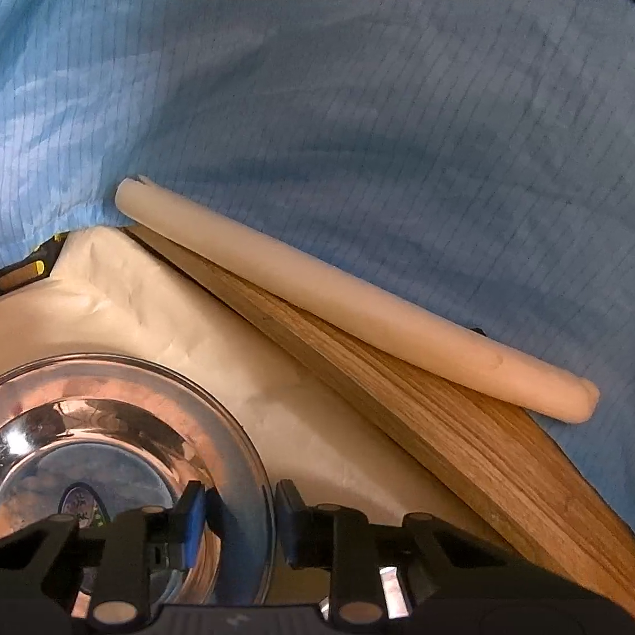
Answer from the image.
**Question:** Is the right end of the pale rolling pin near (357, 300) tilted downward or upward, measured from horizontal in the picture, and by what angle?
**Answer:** 26 deg downward.

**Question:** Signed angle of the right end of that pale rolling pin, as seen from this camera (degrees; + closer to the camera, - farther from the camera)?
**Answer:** 14

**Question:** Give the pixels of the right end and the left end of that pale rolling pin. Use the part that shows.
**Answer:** (583, 431) and (113, 202)

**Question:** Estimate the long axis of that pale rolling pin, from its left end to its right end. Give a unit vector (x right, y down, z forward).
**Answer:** (0.88, 0.42, -0.23)

